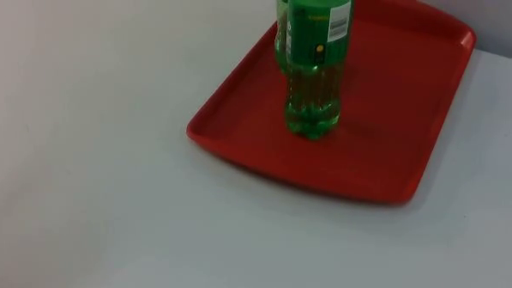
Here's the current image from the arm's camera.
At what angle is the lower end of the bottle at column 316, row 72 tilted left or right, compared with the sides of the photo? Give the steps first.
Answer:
Ends: lower column 311, row 139; upper column 322, row 0
Result: 4 deg left.
